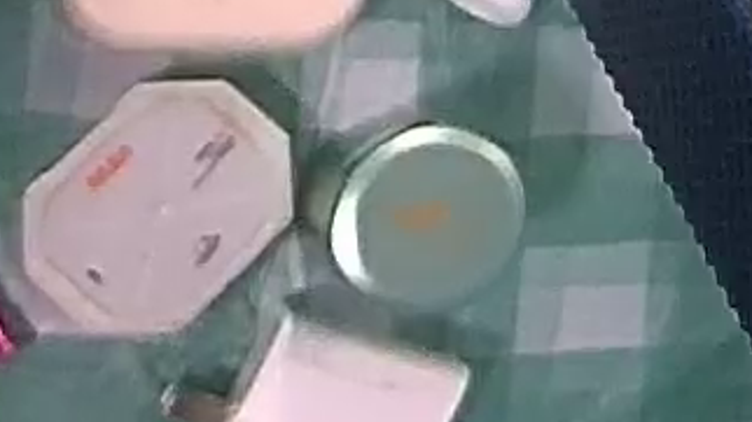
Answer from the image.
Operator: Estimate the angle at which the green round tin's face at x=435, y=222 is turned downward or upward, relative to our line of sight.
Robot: Down by 8 degrees
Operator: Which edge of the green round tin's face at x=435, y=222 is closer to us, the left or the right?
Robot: Left
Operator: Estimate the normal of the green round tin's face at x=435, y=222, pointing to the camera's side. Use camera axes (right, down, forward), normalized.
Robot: (0.19, 0.13, -0.97)
